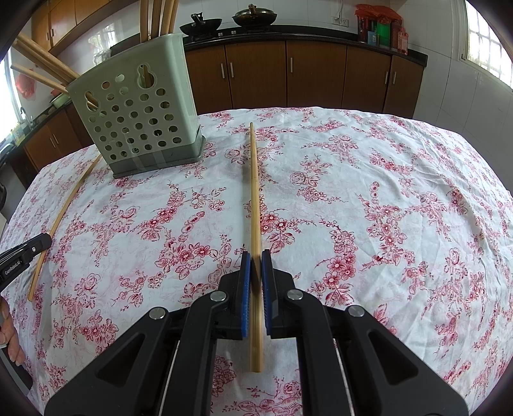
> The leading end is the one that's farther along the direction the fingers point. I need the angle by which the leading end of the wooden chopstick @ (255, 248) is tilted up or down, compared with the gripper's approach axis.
Up by 35 deg.
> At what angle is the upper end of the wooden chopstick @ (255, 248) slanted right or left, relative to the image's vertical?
Left by 1 deg.
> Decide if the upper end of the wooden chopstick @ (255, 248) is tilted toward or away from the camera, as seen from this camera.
Away.
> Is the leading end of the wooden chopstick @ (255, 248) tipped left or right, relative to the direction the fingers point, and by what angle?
Left by 1 deg.
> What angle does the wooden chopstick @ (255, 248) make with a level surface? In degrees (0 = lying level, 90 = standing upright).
0 deg.
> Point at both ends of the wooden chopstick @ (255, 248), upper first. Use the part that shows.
(253, 122) and (257, 372)
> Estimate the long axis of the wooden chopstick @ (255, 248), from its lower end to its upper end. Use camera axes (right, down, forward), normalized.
[-0.02, -0.77, 0.64]
